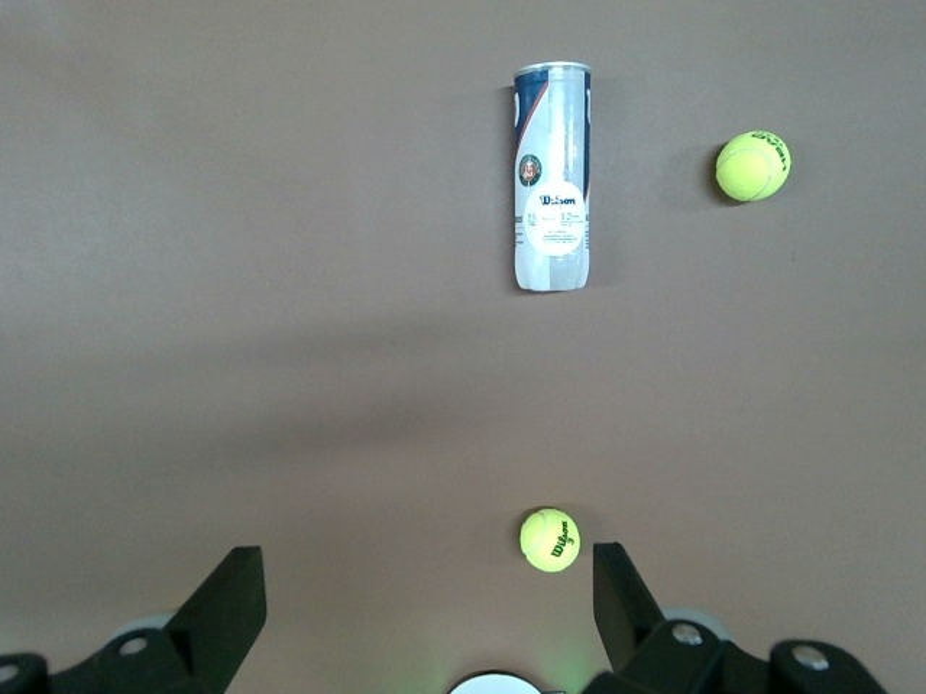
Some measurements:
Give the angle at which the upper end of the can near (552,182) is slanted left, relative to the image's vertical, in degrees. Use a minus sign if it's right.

-2

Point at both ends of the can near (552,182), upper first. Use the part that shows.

(556,61) and (549,291)

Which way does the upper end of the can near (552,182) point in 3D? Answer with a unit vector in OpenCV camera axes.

[0.01, -0.99, -0.16]

